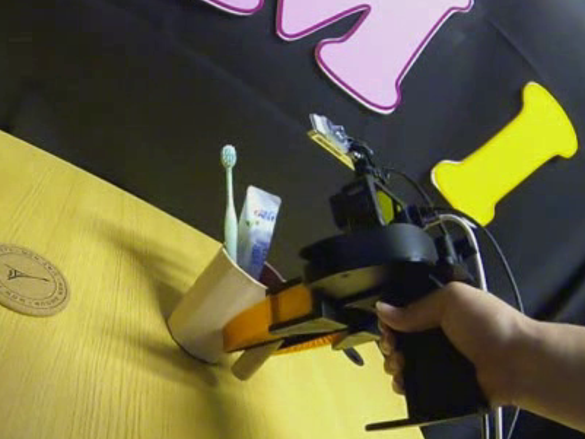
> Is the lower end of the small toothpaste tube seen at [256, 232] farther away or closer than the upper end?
closer
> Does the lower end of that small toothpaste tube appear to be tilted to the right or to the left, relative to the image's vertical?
to the left
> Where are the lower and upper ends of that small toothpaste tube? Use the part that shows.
[246, 276] and [264, 187]
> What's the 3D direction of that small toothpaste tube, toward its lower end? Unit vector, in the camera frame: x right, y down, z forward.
(-0.14, 0.90, -0.41)
